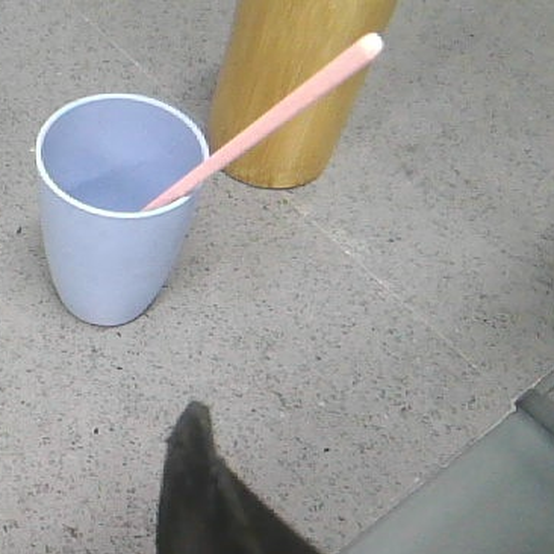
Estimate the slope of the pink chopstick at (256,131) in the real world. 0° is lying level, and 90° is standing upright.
61°
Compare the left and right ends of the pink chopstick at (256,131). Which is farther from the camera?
left
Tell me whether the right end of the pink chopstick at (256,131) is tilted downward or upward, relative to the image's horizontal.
up
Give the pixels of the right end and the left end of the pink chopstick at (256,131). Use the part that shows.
(381,38) and (147,213)
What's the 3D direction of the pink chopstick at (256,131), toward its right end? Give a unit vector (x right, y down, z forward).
x=0.63, y=-0.29, z=-0.73
